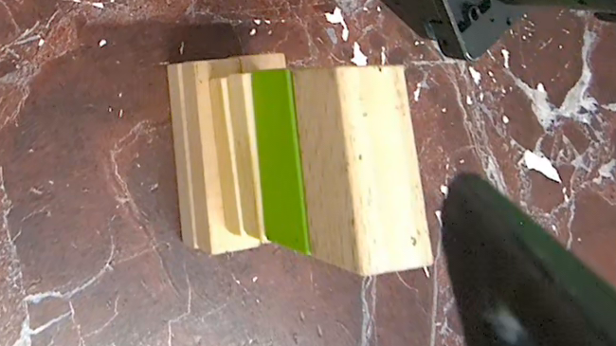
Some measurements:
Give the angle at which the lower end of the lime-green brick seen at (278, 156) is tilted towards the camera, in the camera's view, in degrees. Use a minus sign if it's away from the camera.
-7
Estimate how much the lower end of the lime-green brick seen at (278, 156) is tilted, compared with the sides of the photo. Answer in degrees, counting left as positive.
-5
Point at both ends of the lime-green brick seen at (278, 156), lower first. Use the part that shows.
(287, 252) and (270, 70)
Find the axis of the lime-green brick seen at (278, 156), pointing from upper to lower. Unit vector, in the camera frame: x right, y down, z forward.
[0.06, 0.99, 0.13]
